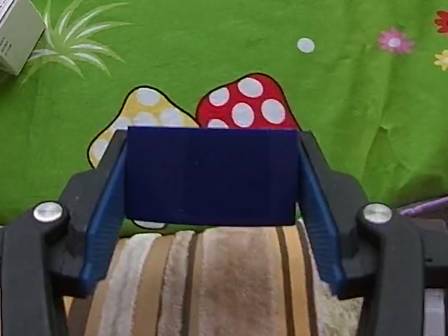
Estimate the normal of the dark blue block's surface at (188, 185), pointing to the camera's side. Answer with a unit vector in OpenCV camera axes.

x=0.04, y=0.05, z=-1.00

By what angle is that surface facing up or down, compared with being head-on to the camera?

down by 6 deg

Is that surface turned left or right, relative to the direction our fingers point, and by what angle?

right by 1 deg

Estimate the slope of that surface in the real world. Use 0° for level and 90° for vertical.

17 deg

